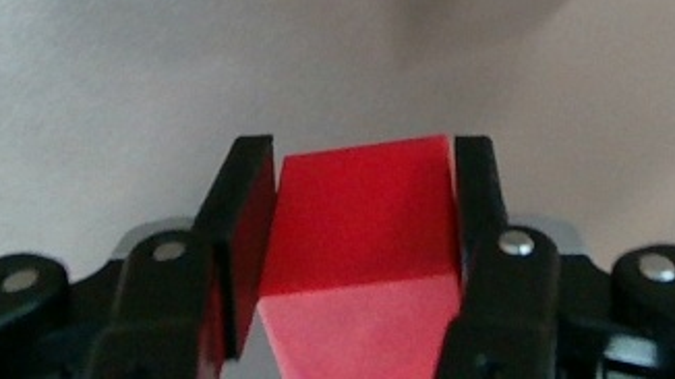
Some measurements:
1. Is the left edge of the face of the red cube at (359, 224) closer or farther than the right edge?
Farther
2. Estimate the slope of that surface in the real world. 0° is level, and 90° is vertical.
86 deg
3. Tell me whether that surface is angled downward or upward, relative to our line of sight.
Up
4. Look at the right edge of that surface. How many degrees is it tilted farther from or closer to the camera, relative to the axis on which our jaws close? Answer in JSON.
{"direction": "closer", "degrees": 7}
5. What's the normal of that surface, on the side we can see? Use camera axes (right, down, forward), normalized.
(-0.18, -0.70, -0.69)
